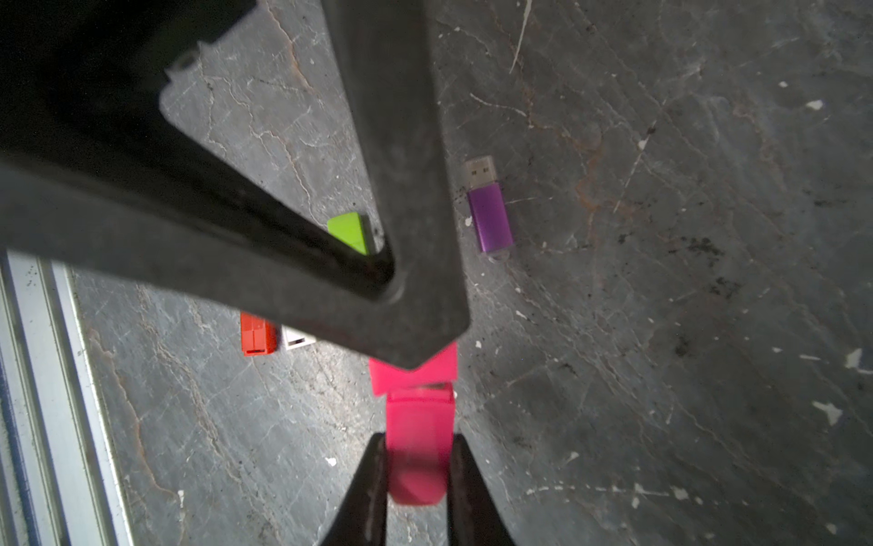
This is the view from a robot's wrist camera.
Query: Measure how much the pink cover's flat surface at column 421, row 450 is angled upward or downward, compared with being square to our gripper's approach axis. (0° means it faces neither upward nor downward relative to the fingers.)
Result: Up by 10 degrees.
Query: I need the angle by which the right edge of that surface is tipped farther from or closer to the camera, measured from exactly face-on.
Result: 0 degrees.
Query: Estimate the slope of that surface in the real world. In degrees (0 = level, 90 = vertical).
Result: 22 degrees.
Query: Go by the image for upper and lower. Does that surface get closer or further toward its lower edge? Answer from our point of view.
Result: Further.
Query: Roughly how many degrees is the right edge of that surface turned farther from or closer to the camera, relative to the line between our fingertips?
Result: 0 degrees.
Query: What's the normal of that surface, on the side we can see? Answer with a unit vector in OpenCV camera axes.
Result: (0.05, 0.28, -0.96)
